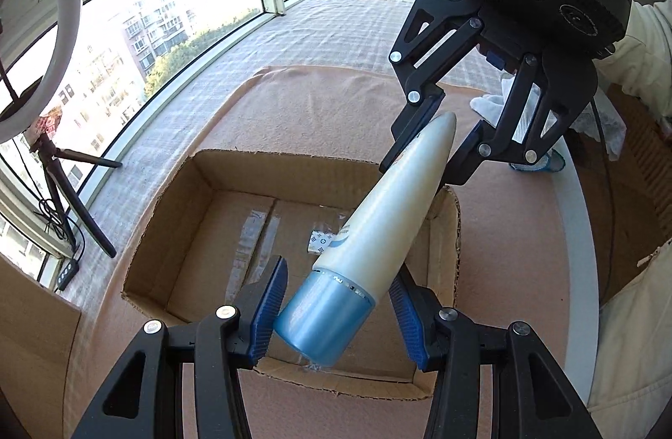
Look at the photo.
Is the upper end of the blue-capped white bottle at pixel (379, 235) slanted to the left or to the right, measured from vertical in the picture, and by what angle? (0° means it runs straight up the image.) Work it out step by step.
Ends: upper (452, 112); lower (295, 350)
Result: 33 degrees right
